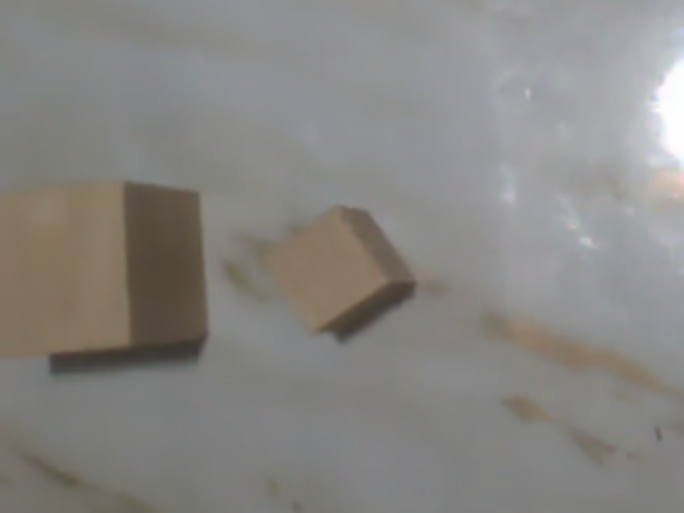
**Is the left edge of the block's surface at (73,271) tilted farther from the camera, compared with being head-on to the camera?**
Yes

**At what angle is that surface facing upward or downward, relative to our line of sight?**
1° up

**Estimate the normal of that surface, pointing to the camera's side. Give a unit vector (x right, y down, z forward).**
[-0.33, -0.02, -0.95]

